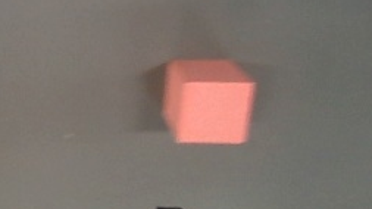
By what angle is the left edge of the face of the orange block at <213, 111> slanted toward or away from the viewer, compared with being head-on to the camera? 18° toward the viewer
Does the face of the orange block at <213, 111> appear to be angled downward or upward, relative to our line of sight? downward
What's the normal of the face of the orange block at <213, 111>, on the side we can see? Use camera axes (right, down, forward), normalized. [0.24, 0.39, -0.89]
